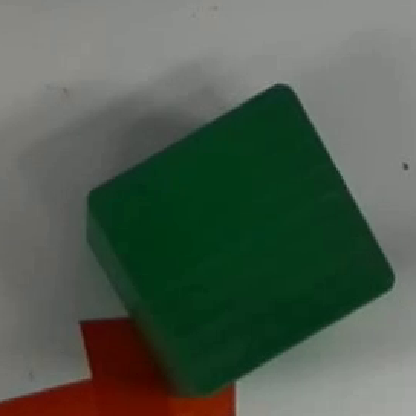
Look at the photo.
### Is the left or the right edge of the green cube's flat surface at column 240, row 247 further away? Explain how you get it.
Normal (right, down, forward): (0.11, -0.18, -0.98)
Result: Right

